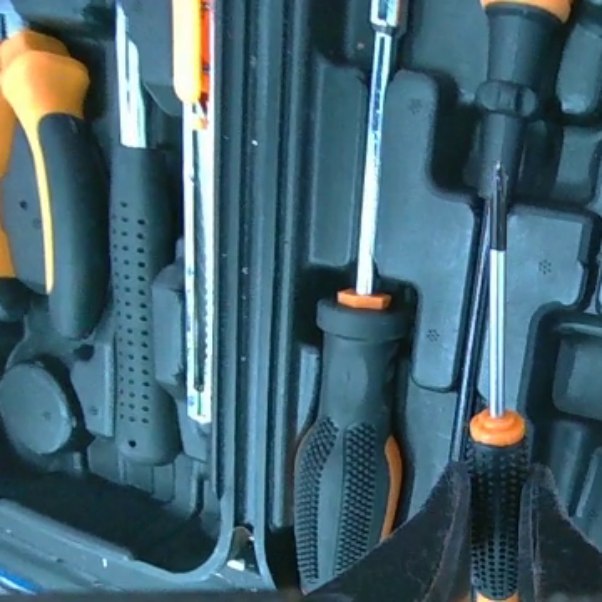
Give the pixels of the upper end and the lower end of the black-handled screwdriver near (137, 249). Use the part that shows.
(132, 7) and (142, 465)

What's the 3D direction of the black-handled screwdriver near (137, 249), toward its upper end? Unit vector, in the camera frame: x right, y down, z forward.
x=0.07, y=-0.98, z=-0.18

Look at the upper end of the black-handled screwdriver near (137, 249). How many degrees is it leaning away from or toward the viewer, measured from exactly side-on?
Toward by 8 deg.

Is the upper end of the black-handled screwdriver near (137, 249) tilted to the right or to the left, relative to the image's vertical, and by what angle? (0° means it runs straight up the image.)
Left by 1 deg.

